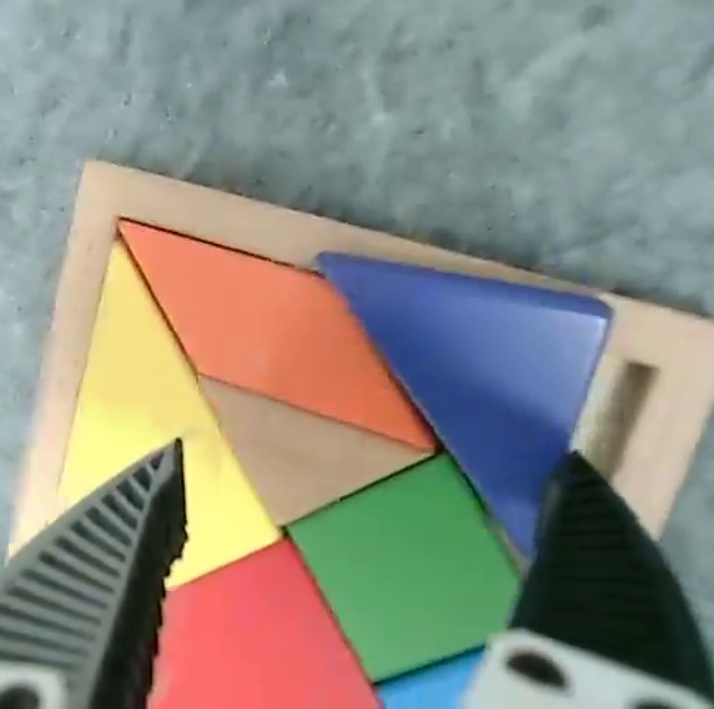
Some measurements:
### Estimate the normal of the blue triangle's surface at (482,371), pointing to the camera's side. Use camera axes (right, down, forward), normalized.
(-0.10, 0.19, -0.98)

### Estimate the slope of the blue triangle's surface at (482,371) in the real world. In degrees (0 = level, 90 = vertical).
3 degrees.

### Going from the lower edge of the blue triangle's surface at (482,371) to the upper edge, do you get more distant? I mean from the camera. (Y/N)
N

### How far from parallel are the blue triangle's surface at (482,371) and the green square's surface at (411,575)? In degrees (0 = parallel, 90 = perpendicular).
2 degrees.

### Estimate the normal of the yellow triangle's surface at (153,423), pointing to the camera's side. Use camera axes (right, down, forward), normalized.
(-0.11, 0.17, -0.98)

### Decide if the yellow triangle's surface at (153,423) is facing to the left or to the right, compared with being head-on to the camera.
To the left.

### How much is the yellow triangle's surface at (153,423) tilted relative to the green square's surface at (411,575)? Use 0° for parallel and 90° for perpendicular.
2 degrees.

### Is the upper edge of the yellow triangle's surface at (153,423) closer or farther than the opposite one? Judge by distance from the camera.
Closer.

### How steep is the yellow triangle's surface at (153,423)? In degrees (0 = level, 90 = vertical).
3 degrees.

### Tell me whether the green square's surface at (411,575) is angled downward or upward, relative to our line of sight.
Downward.

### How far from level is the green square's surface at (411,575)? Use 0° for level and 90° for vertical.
5 degrees.

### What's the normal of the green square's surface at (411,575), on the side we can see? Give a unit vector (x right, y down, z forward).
(-0.08, 0.16, -0.98)

